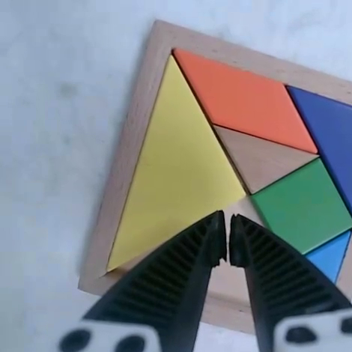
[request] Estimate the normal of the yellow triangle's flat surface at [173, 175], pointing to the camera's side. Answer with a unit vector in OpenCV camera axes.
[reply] x=-0.16, y=0.05, z=-0.99
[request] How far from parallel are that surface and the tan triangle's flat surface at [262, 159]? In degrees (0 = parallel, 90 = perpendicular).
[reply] 3°
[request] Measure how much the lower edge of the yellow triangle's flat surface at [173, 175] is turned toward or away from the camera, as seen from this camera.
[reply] 3° away
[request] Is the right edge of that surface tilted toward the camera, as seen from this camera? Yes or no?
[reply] Yes
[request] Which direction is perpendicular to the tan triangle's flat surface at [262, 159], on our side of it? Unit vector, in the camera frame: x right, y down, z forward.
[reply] x=-0.14, y=0.00, z=-0.99
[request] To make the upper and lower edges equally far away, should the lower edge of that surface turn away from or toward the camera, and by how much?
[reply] Turn it 3° away from the camera
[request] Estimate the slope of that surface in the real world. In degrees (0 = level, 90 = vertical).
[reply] 1°
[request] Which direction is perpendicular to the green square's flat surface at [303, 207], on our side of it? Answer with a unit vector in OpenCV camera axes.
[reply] x=-0.14, y=0.02, z=-0.99
